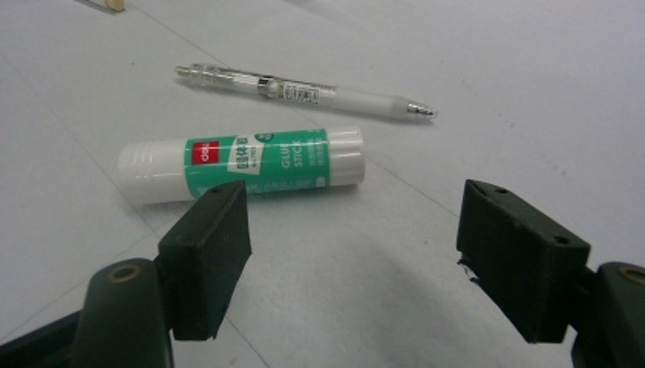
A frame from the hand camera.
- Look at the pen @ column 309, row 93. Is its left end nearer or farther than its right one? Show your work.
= Ends: left column 176, row 70; right column 434, row 114
Axis, right to left (right, down, forward): x=-0.97, y=-0.20, z=0.14
Result: farther
